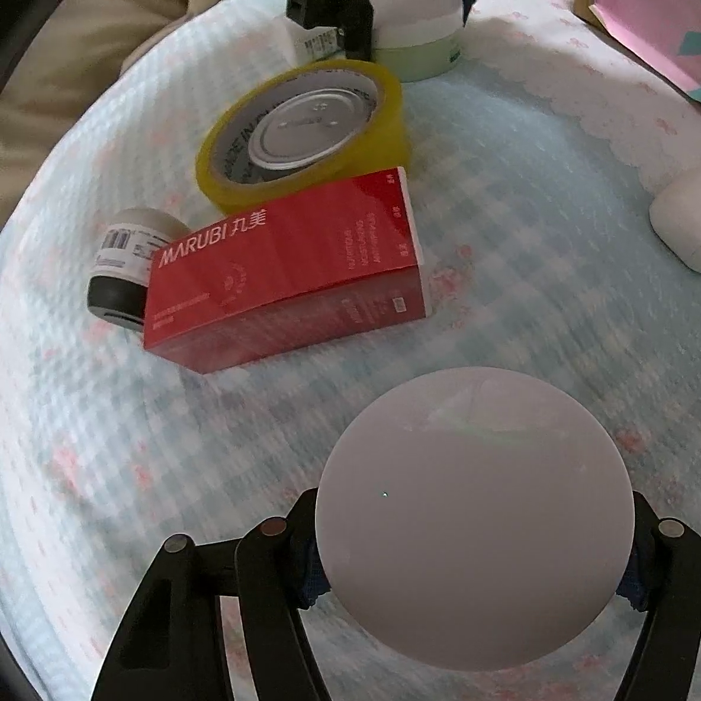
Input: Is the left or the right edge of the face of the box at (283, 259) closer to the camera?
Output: right
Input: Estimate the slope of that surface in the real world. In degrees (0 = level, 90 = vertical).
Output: 3°
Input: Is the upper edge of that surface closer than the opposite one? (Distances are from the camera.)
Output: no
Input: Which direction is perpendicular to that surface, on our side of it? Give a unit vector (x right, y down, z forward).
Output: [-0.27, -0.25, -0.93]
